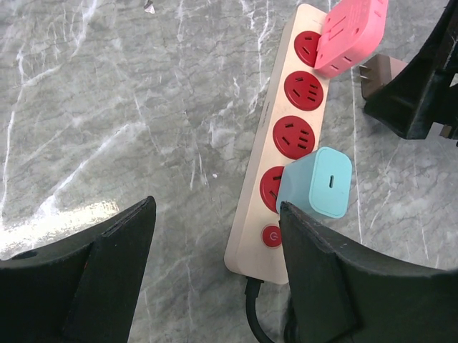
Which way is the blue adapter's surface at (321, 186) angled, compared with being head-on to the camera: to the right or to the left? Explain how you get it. Normal (right, down, forward): [0.25, -0.22, -0.94]
Result: Right.
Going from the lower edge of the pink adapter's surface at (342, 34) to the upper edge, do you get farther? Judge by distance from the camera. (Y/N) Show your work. Normal (right, down, forward): [-0.88, -0.33, -0.35]
Result: Y
